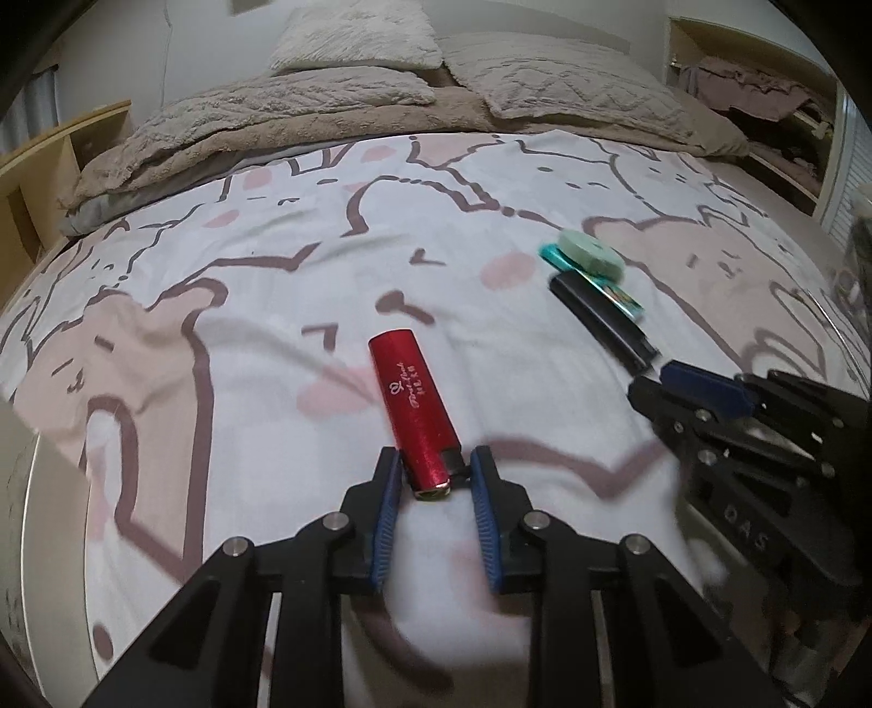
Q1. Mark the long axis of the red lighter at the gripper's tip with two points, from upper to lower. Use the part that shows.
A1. [389, 330] and [446, 497]

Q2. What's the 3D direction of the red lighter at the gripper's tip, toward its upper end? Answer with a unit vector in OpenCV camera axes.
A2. [-0.31, -0.71, 0.64]

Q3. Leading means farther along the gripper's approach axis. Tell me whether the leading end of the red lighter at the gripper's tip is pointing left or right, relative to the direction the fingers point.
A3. left

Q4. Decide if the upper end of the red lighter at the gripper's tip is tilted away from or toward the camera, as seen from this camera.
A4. away

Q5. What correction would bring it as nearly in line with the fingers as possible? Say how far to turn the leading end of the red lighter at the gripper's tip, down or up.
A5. turn it down by 36°

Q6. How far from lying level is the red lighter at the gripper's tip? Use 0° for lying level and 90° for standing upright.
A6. 1°

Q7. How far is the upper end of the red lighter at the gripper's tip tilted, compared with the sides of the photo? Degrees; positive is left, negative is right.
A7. 19

